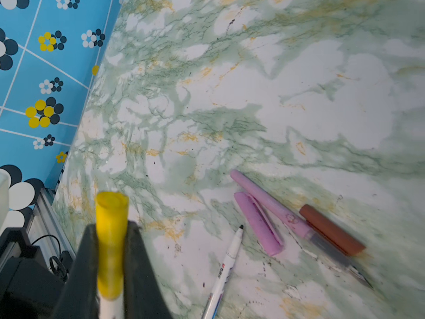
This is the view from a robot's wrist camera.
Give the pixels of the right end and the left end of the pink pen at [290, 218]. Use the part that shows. [373, 286] and [231, 171]
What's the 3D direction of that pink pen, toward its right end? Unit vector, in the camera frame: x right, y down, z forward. [0.69, 0.55, -0.47]
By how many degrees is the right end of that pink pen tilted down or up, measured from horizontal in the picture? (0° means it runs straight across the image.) Down by 39 degrees.
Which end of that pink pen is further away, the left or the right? Left.
